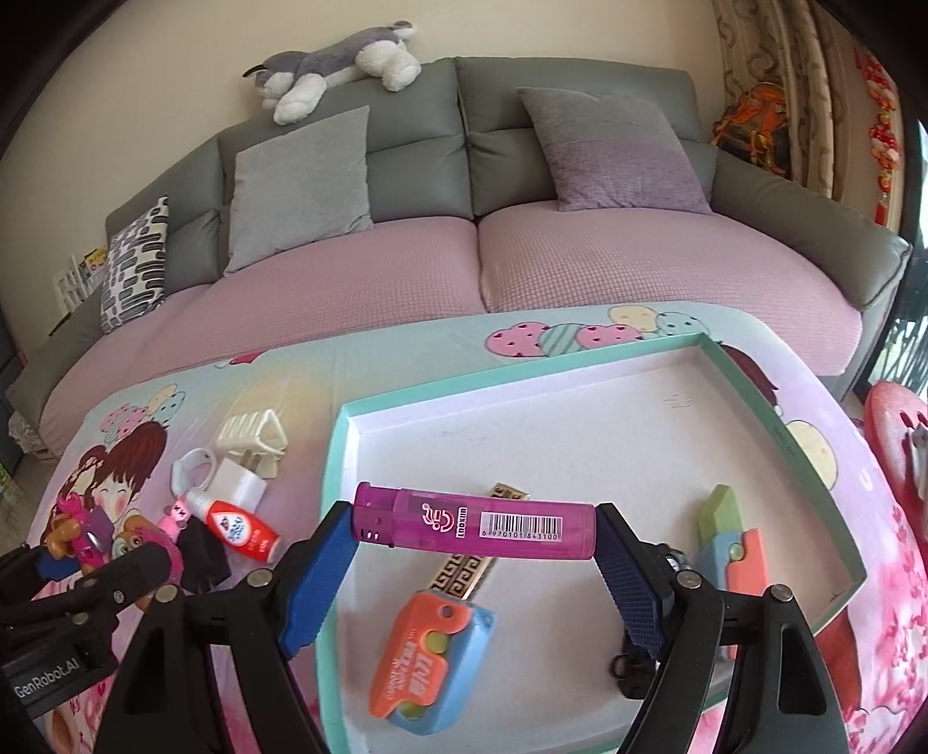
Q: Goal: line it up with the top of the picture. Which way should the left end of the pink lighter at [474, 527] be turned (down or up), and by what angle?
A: Turn it 5 degrees down.
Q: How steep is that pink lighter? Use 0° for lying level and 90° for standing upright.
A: 10 degrees.
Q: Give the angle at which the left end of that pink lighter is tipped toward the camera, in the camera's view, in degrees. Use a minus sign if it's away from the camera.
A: 0
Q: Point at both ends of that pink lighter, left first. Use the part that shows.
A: [353, 511] and [595, 533]
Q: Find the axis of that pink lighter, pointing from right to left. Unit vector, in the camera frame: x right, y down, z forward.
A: [-0.99, -0.08, 0.07]
